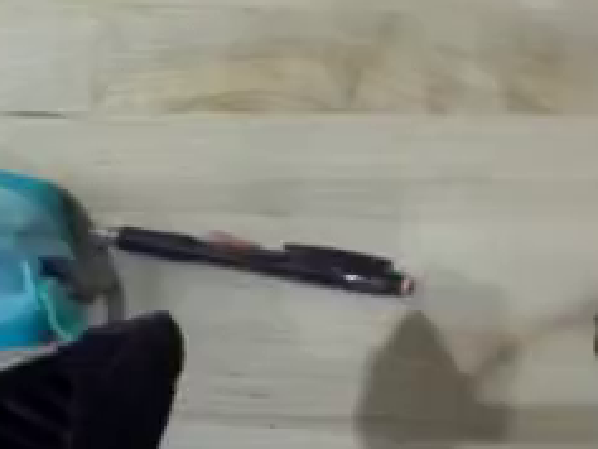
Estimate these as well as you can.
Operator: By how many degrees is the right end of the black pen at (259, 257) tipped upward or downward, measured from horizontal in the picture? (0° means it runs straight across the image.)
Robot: 8 deg down
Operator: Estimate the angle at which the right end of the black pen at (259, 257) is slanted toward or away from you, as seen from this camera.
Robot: 19 deg toward
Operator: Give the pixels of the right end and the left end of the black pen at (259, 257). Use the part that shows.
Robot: (414, 280) and (96, 233)
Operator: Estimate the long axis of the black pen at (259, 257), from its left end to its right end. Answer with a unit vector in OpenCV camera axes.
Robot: x=0.95, y=0.13, z=-0.28
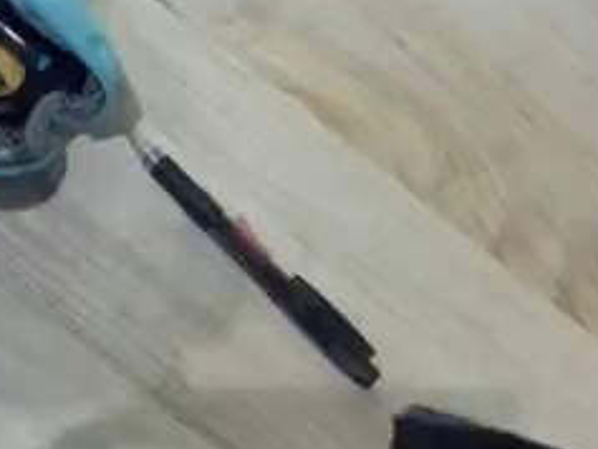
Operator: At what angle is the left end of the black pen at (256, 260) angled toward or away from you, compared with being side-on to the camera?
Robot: 1 deg toward
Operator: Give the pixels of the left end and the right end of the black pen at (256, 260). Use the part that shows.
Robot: (131, 140) and (379, 380)
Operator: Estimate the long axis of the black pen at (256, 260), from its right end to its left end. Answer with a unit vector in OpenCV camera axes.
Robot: x=-0.72, y=-0.70, z=-0.02
